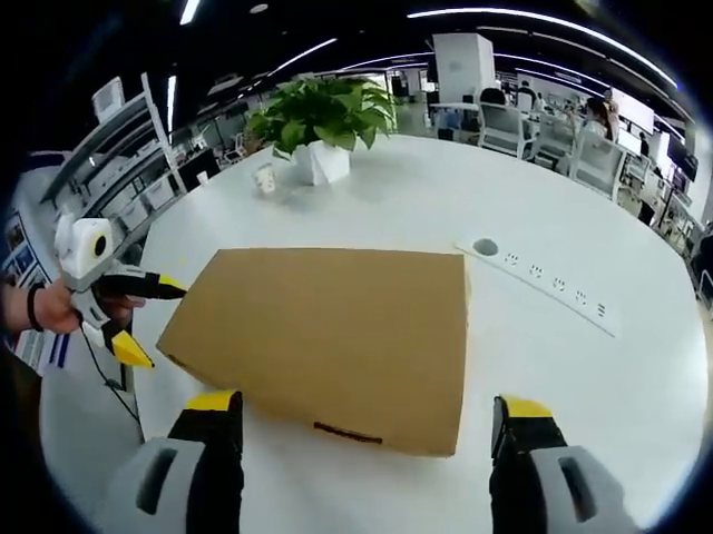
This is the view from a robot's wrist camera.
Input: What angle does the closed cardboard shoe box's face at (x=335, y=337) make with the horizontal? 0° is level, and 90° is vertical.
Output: 1 degree
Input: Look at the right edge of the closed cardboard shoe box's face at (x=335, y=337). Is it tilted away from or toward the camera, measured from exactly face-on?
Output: toward
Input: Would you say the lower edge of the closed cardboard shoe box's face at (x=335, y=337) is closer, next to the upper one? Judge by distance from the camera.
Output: yes
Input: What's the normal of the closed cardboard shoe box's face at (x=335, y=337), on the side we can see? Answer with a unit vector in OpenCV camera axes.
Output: x=-0.18, y=-0.73, z=-0.66
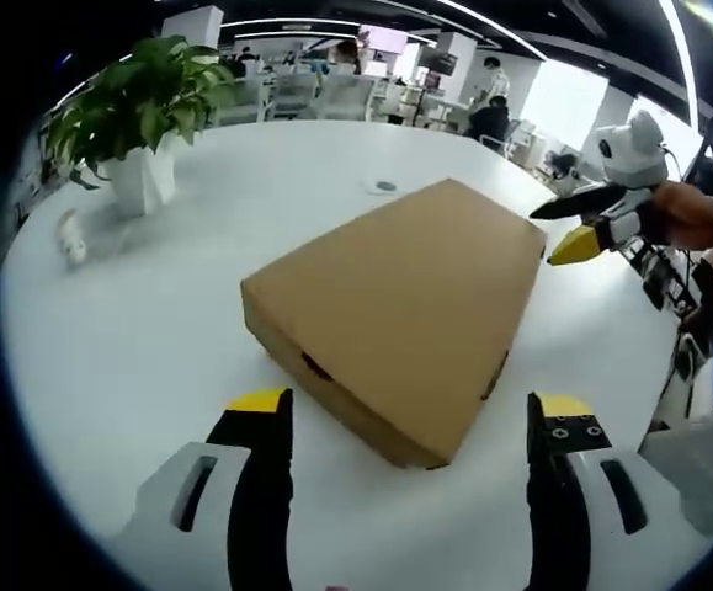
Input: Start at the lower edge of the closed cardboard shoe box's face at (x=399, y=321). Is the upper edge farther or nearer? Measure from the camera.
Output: farther
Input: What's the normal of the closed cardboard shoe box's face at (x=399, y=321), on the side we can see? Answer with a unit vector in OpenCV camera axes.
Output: x=0.09, y=-0.64, z=-0.76
